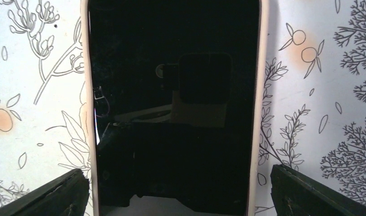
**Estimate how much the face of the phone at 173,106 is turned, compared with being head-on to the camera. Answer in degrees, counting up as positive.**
-9

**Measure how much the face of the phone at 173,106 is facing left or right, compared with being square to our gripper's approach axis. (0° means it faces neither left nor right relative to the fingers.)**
left by 4 deg

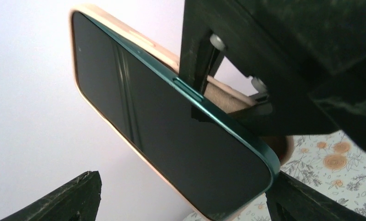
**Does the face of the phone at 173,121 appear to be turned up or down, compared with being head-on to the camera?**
down

